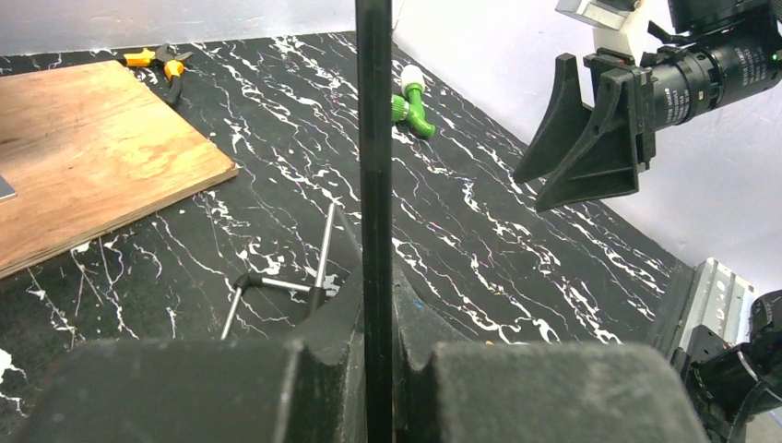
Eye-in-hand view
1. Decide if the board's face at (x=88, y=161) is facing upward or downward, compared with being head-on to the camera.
upward
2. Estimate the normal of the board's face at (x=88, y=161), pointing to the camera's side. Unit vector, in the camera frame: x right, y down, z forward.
[0.34, -0.66, -0.67]
